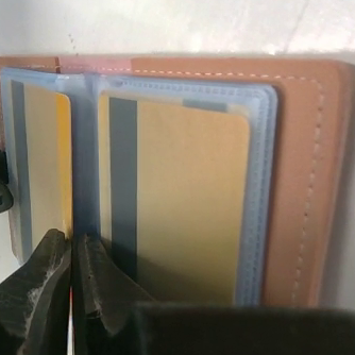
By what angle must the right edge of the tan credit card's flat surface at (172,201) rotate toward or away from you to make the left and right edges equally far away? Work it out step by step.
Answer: Normal (right, down, forward): x=-0.67, y=0.17, z=-0.72
Result: turn it 44 degrees away from me
